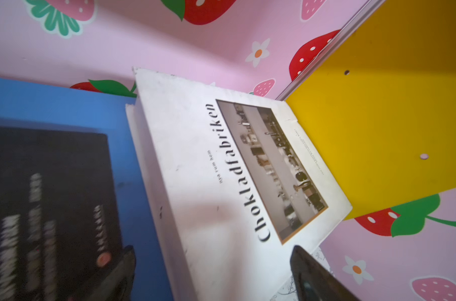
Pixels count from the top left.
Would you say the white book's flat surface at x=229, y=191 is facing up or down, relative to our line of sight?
up
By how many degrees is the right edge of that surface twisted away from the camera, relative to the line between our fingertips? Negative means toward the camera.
31
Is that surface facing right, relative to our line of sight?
yes
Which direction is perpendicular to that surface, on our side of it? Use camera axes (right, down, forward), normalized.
[0.58, -0.51, -0.64]
